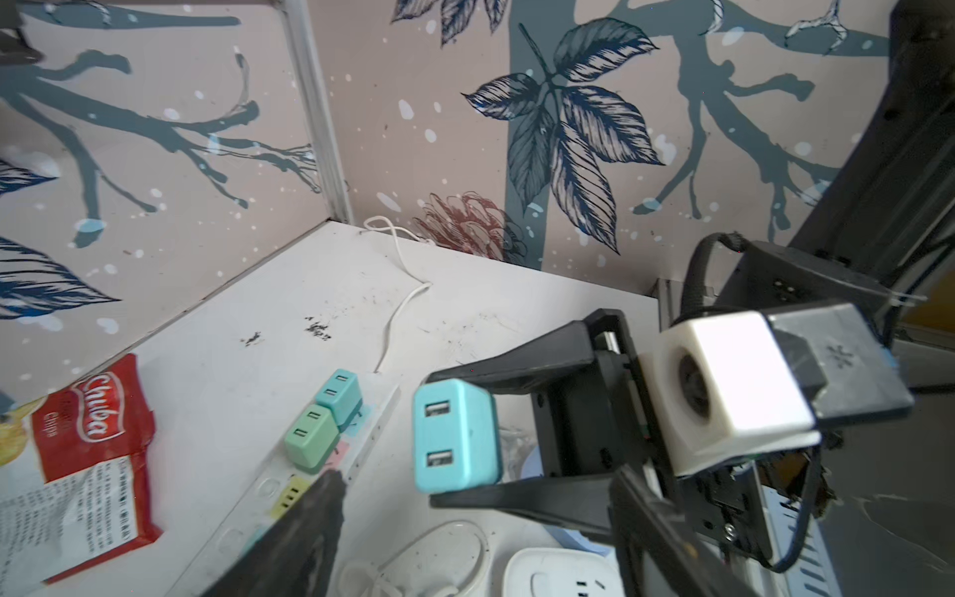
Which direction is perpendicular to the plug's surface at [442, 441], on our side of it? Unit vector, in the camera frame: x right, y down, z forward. (-0.37, -0.34, -0.87)
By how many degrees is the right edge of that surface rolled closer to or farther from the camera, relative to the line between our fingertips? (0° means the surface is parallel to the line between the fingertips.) closer by 22 deg
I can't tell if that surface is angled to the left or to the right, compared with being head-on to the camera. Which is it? left
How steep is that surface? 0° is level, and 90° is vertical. 37 deg
